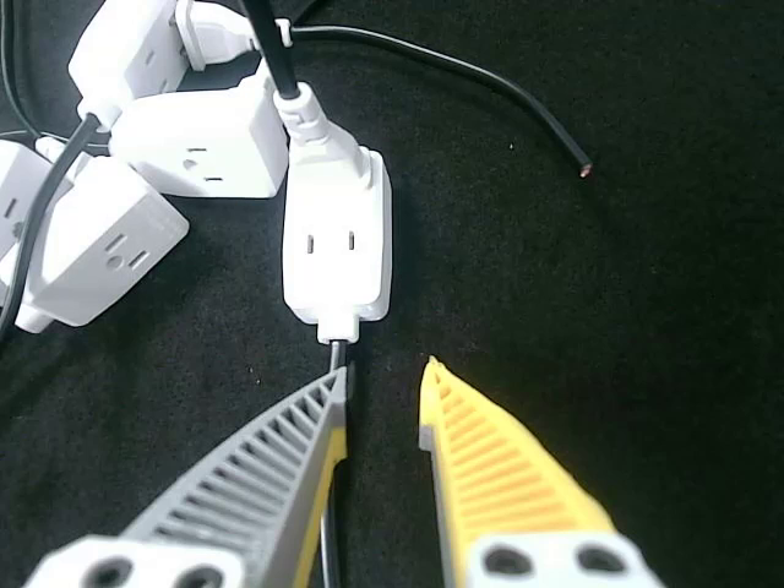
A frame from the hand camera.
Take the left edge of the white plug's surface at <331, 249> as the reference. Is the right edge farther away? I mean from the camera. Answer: nope
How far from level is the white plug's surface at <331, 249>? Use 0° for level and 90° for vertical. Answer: 13 degrees
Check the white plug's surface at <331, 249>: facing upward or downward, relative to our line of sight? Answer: up
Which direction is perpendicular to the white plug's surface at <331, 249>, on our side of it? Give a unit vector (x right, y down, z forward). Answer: [-0.11, -0.10, -0.99]
